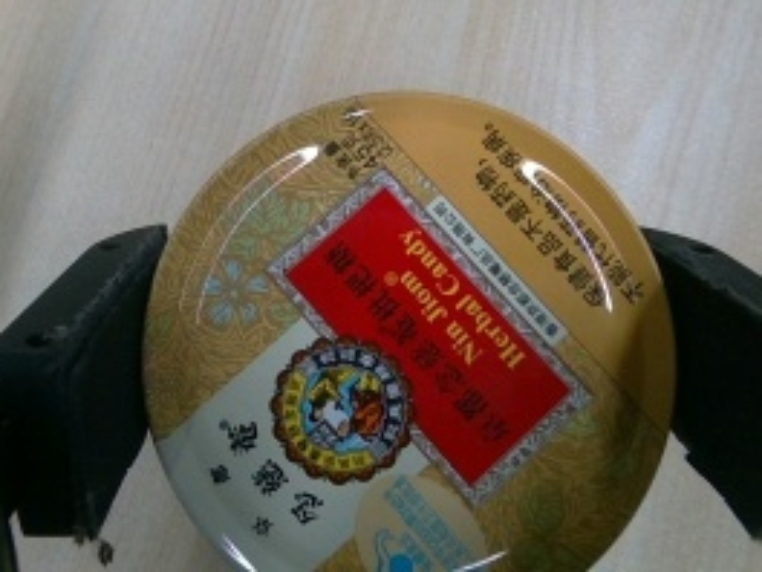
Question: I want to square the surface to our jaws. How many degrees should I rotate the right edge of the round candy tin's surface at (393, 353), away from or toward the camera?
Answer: 0 degrees

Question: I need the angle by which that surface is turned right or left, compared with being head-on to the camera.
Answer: 5 degrees right

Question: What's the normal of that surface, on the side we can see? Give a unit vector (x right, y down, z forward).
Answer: [0.06, 0.03, -1.00]

